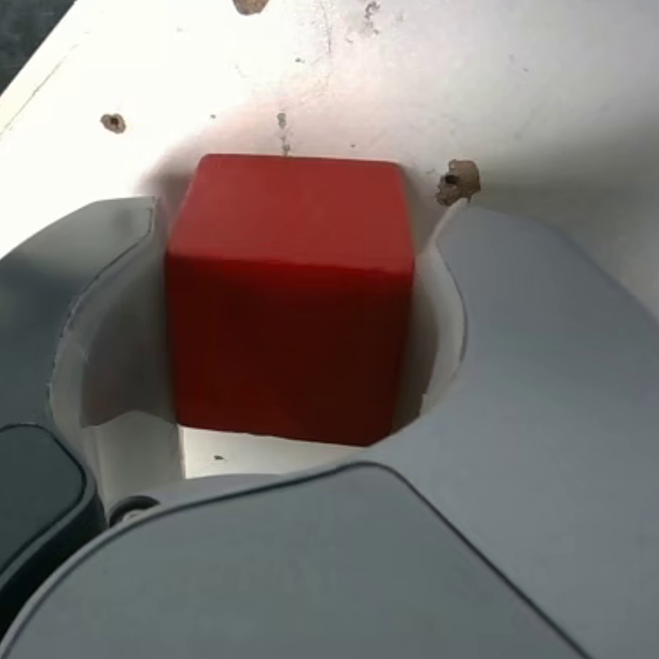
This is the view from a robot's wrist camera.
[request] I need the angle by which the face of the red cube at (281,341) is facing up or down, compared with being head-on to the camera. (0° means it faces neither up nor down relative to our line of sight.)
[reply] down by 35°
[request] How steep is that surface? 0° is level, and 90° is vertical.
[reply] 4°
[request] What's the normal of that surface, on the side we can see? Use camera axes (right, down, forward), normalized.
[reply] [-0.01, 0.56, -0.83]
